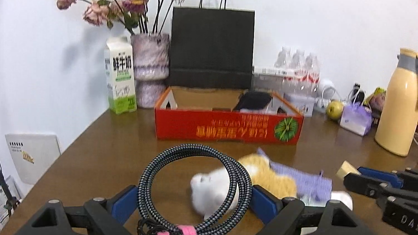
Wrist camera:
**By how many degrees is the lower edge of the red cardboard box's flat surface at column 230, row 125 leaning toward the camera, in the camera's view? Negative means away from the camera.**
-25

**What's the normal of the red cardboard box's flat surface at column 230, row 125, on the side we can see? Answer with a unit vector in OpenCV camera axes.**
x=0.03, y=0.38, z=-0.93

